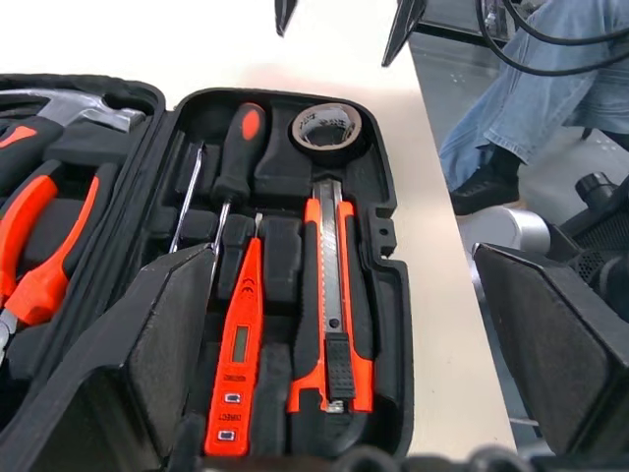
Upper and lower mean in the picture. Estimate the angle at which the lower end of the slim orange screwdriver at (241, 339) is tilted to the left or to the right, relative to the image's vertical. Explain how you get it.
Ends: lower (224, 456); upper (257, 237)
Result: Left by 9 degrees.
